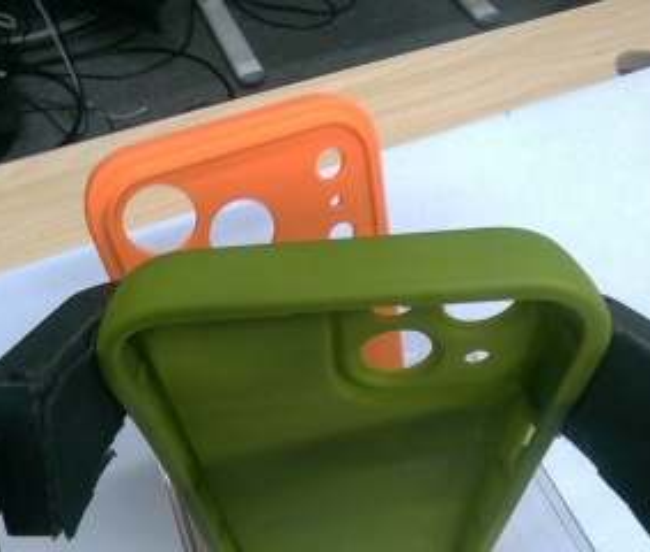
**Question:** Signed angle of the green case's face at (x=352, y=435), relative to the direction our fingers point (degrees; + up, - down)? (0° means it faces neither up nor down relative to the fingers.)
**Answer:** -18

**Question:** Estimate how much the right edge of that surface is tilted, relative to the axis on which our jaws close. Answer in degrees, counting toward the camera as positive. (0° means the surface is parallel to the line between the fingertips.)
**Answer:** -2

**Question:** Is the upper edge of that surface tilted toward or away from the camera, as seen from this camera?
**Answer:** toward

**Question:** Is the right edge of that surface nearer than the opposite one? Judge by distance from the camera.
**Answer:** nope

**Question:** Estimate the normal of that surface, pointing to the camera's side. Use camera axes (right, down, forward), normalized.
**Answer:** x=0.09, y=0.58, z=-0.81

